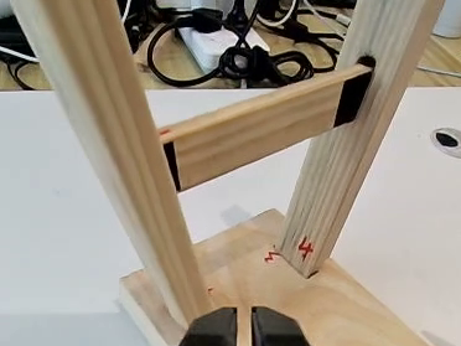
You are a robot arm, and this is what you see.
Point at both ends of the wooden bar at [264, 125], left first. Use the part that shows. [167, 163] and [373, 82]
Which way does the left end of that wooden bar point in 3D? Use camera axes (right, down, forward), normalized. [-0.77, 0.32, -0.55]
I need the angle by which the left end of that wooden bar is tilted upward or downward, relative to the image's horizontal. 21 deg down
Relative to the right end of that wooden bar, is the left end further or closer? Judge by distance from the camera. closer
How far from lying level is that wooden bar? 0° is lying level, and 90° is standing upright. 2 deg
